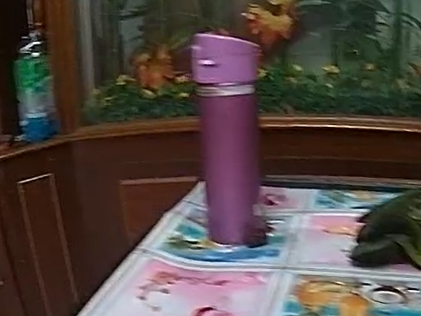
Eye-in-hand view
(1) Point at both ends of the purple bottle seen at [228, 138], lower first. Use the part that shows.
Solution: [235, 245] and [224, 31]
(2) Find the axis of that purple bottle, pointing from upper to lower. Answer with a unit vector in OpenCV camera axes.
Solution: x=0.08, y=0.96, z=0.26
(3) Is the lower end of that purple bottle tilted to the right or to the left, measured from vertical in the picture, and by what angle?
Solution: 3° right
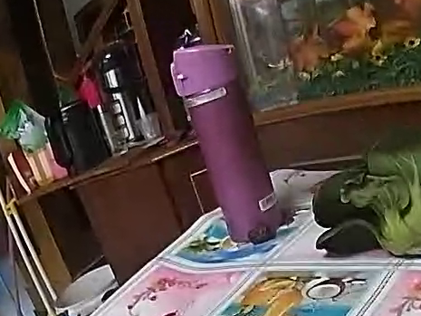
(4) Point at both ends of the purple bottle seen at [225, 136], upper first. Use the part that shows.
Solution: [193, 30] and [262, 242]
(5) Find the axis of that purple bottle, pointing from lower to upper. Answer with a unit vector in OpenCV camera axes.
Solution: x=-0.35, y=-0.92, z=-0.18
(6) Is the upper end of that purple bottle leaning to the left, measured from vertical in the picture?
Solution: yes
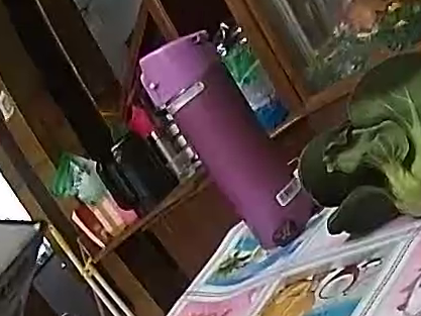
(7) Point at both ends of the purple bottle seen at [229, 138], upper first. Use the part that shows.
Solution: [167, 39] and [297, 236]
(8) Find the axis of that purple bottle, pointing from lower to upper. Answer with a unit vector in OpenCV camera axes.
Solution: x=-0.60, y=-0.79, z=-0.09
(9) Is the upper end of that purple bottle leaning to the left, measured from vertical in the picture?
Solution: yes
